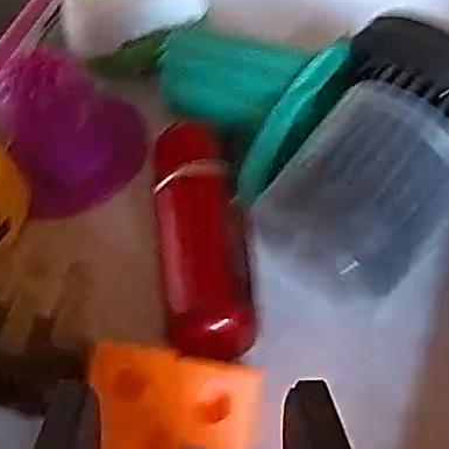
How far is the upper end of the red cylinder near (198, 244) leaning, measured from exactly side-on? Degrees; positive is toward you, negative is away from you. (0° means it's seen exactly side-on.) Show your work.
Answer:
Ends: upper (178, 122); lower (219, 365)
Axis, lower to upper (right, down, forward): x=-0.16, y=-0.82, z=0.55
Result: -33
